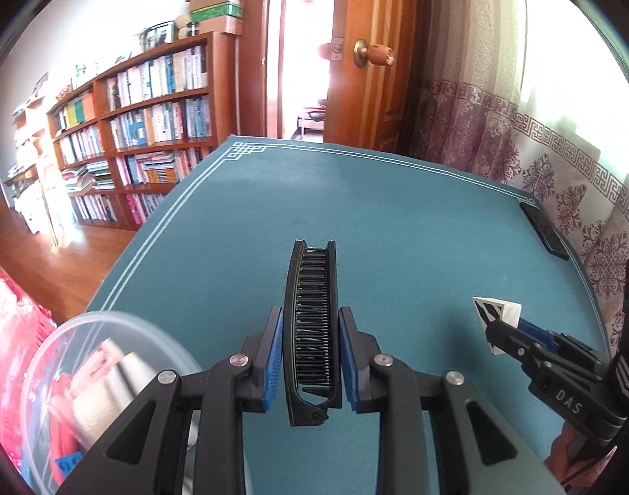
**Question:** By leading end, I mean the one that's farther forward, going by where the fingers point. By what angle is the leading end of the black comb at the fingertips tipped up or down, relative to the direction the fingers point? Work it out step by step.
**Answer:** Ends: upper x=309, y=240; lower x=313, y=426
Axis, lower to upper (right, down, forward): [-0.03, -0.81, 0.58]
Fingers: [-0.03, -0.24, 0.97]
Result: 40 degrees up

